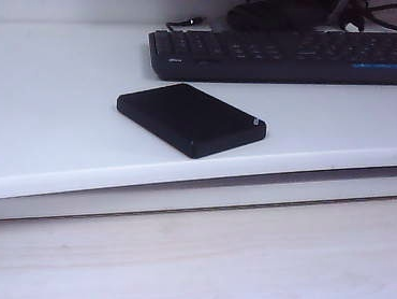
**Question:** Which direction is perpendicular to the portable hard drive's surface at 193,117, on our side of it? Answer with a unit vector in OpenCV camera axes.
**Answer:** (0.07, -0.90, -0.43)

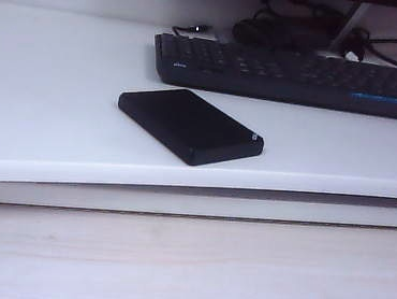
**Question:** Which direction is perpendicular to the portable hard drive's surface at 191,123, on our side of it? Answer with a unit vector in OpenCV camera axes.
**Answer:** (0.19, -0.89, -0.42)

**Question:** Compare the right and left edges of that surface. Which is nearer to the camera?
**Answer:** Left

